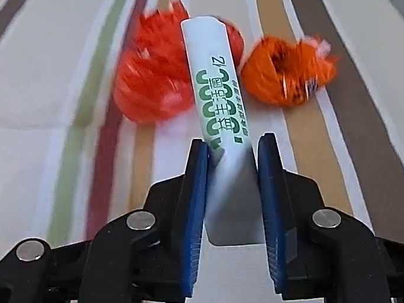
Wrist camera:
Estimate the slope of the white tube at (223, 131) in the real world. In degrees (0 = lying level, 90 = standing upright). 17°
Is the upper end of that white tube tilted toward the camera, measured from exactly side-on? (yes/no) no
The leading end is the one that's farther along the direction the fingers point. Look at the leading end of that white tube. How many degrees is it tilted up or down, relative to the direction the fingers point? 41° up
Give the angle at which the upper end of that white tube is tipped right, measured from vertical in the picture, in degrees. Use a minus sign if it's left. -10
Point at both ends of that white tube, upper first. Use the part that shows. (204, 16) and (243, 246)
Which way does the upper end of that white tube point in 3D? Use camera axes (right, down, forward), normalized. (-0.13, -0.93, 0.33)
